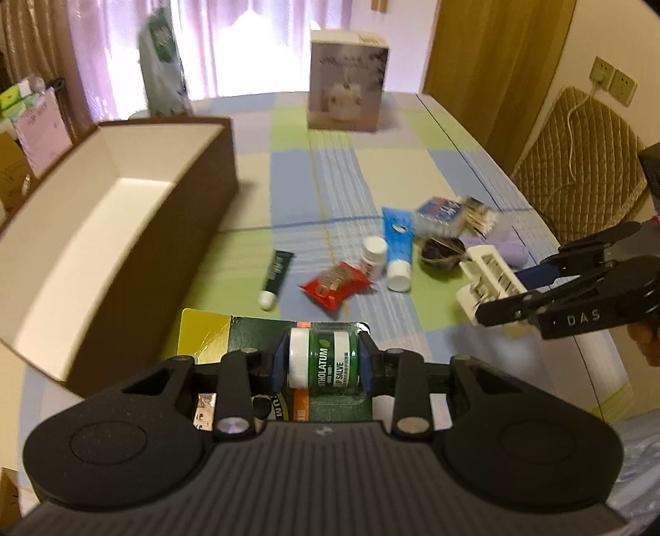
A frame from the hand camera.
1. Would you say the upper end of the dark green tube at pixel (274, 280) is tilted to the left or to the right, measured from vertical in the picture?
To the right
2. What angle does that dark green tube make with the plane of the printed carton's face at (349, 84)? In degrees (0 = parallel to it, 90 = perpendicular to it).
74°
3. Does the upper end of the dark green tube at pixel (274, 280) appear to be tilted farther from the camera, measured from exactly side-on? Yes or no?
Yes
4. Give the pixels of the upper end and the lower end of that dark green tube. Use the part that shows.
(285, 250) and (263, 310)
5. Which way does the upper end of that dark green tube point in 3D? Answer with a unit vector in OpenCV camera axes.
[0.14, -0.68, 0.72]
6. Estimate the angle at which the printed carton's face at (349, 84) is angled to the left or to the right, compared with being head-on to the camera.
6° to the right
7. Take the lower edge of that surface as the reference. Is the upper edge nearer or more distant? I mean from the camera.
Nearer
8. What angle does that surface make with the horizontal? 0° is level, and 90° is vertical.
89°
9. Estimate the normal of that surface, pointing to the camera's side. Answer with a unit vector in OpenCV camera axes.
[0.05, 0.82, -0.58]
